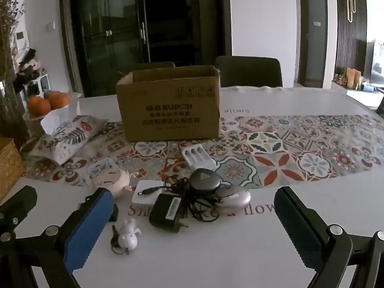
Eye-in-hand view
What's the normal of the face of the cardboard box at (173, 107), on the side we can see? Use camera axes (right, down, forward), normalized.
[0.00, 0.57, -0.82]
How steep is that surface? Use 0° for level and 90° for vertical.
89°
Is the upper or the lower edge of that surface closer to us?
upper
